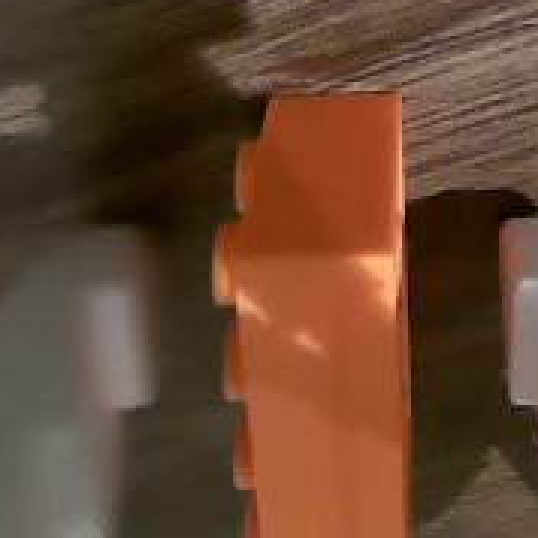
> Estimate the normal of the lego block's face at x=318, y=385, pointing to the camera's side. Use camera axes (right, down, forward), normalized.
x=-0.07, y=0.58, z=-0.81
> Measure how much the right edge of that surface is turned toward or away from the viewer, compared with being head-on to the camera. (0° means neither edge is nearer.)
2 deg toward
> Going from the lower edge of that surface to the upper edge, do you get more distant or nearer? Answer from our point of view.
nearer
